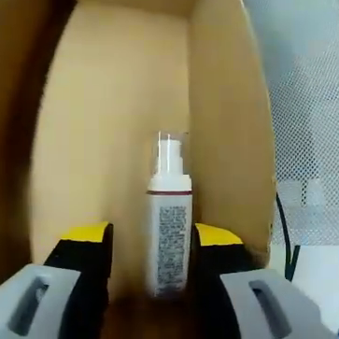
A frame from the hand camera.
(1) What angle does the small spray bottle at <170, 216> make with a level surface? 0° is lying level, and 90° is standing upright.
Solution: 6°
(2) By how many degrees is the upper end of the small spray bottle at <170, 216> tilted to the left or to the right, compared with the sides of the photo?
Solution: 1° to the right
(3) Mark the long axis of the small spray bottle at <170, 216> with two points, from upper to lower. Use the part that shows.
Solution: <169, 132> and <168, 297>
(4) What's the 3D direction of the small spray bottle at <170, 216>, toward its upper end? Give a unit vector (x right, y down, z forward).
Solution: [-0.01, -0.99, 0.16]
